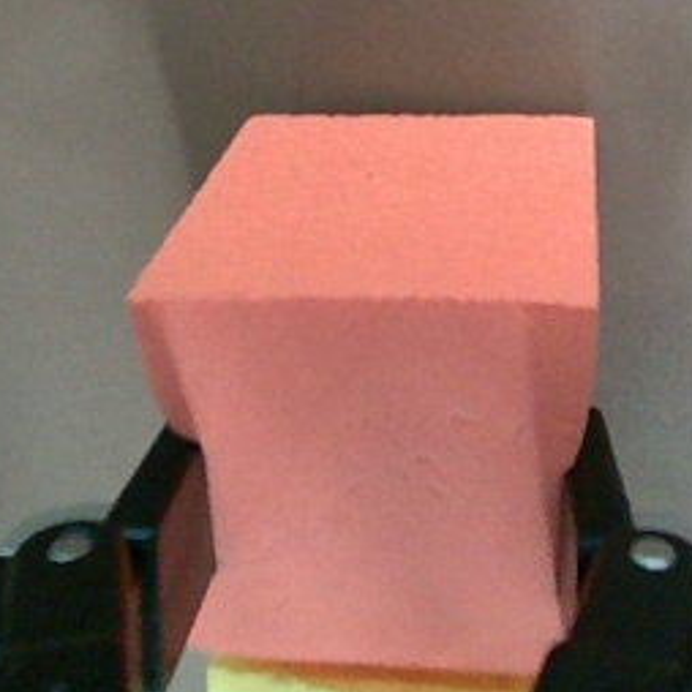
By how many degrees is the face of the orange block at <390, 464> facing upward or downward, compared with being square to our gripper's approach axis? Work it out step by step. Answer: Normal (right, down, forward): [-0.19, 0.58, -0.79]
Fingers: [0.10, -0.31, 0.94]
Result: down by 17°
